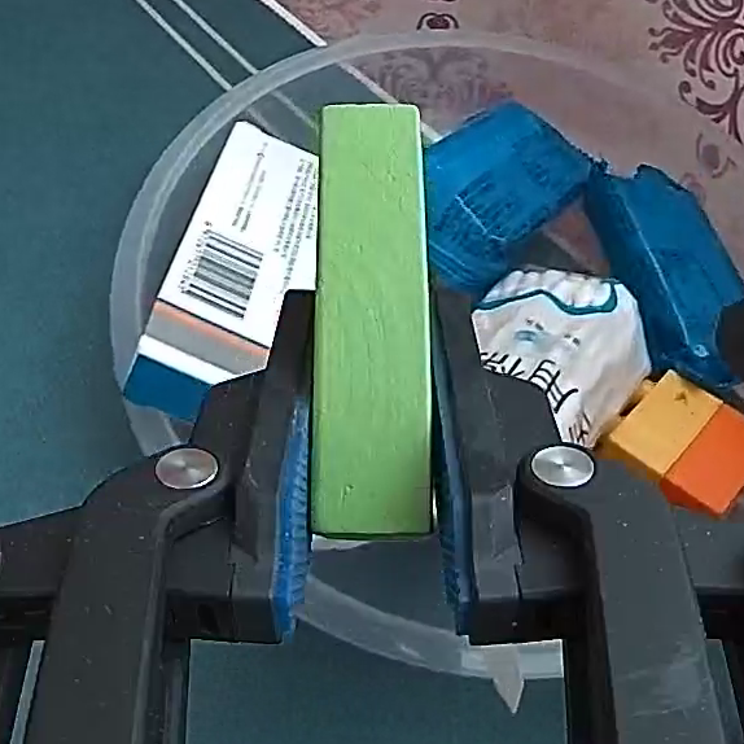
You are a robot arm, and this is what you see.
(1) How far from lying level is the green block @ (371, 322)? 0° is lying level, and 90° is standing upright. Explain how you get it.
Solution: Ends: upper (368, 105); lower (374, 538)
Axis, lower to upper (right, down, forward): (-0.01, -0.96, 0.29)
Up: (0.11, -0.47, -0.88)
Result: 11°
